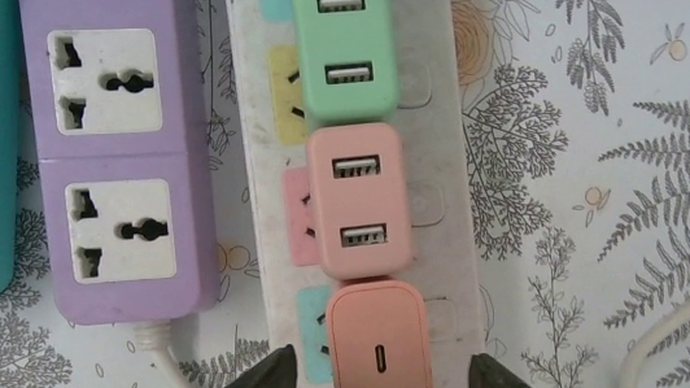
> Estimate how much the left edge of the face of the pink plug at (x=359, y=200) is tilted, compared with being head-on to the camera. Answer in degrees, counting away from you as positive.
-3
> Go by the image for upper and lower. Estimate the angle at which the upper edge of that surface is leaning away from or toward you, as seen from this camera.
6° away
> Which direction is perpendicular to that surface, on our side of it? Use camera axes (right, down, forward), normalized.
(0.03, -0.12, -0.99)
